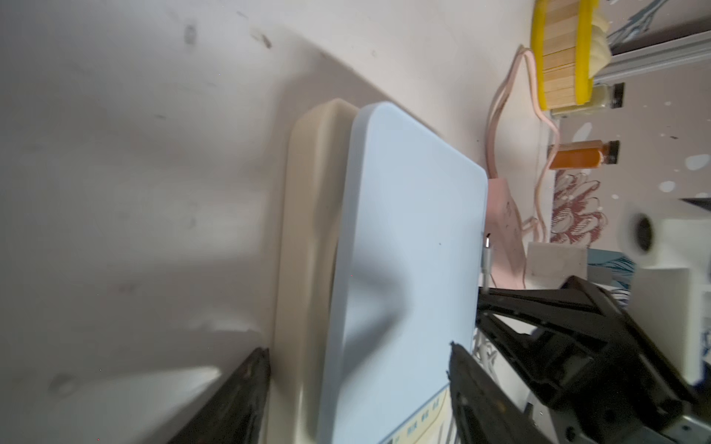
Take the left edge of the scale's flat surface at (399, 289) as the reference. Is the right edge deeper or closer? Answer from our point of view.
deeper
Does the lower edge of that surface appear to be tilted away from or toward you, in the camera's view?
away from me
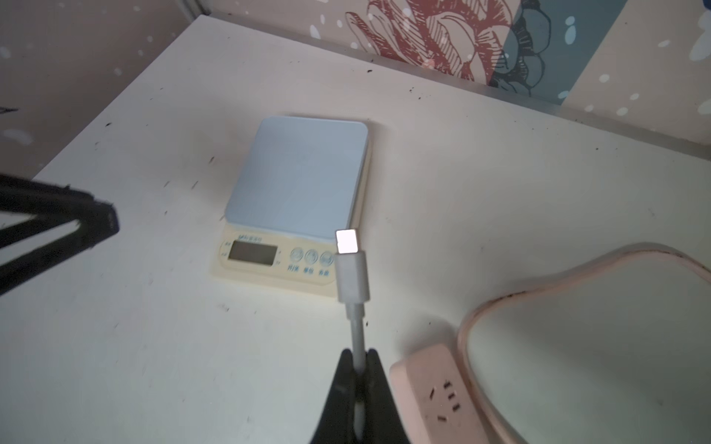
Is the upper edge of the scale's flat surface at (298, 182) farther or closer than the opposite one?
farther
